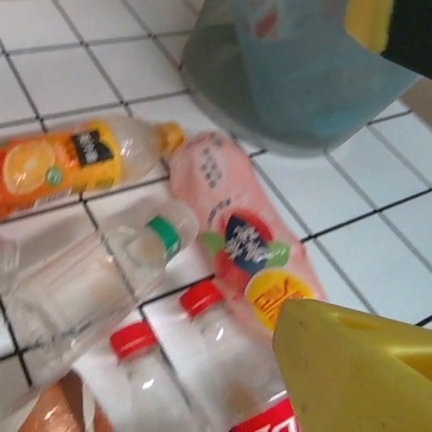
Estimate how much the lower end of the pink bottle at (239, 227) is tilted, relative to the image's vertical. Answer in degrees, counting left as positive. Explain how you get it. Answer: Ends: lower (290, 329); upper (193, 137)
Result: -27
